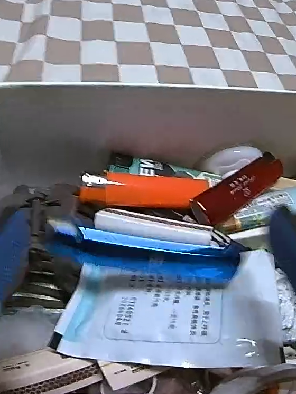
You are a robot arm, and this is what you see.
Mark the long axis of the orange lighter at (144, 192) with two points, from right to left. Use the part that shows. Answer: (210, 192) and (78, 190)
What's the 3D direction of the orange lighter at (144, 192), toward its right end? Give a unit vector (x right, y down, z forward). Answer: (0.97, 0.01, 0.24)
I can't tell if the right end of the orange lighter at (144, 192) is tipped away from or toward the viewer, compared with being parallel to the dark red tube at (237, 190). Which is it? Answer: toward the viewer
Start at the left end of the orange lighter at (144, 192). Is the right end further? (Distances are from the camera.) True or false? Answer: true
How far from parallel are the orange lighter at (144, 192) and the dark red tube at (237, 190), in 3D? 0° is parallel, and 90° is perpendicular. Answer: 30 degrees
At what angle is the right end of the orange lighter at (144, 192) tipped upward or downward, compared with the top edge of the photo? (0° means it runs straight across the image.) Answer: 1 degree downward
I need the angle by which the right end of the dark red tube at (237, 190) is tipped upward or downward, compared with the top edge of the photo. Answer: 35 degrees upward
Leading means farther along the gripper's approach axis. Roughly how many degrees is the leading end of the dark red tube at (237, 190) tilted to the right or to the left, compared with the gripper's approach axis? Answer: 55 degrees to the right
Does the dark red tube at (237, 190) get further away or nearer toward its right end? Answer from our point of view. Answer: further away
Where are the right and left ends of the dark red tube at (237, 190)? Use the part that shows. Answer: (279, 159) and (193, 219)
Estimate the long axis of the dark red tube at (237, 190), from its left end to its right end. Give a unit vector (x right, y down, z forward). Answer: (0.80, -0.43, 0.43)
